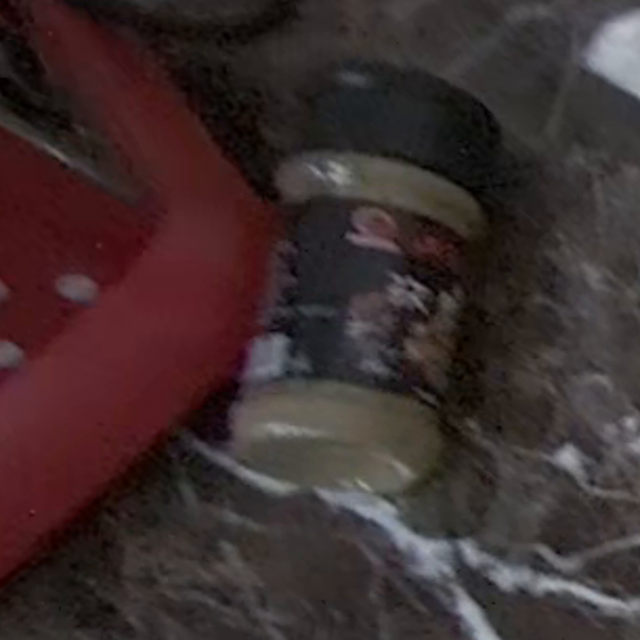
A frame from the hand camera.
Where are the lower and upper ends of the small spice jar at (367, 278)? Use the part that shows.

(324, 489) and (410, 68)

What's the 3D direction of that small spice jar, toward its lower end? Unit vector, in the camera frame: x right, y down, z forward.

[-0.18, 0.90, -0.40]

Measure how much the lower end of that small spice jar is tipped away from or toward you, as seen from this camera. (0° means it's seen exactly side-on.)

toward me by 25°

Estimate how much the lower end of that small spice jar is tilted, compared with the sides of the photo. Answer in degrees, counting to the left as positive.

11

